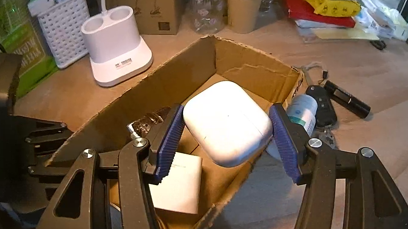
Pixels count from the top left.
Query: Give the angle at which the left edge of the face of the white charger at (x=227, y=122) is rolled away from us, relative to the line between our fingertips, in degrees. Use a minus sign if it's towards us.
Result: 0
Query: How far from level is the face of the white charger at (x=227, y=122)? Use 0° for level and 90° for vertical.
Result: 6 degrees
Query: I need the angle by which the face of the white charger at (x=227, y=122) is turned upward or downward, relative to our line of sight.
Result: 23 degrees up
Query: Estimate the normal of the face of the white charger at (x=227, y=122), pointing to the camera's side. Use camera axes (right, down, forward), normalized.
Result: [-0.10, -0.42, -0.90]
